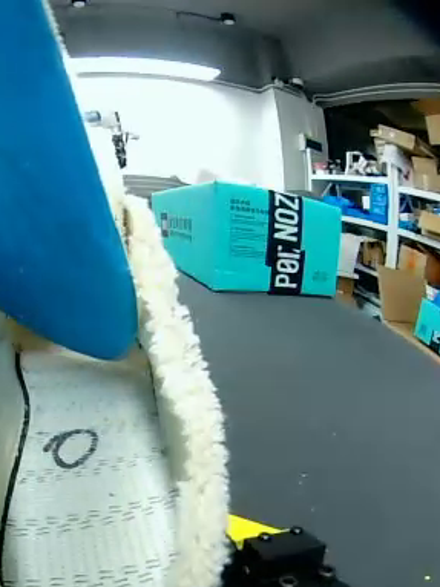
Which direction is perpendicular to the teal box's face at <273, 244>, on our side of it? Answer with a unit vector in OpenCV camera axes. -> [0.40, 0.27, -0.88]
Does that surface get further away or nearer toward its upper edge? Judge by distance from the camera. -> Nearer.
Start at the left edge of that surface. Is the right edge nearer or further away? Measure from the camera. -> Further away.
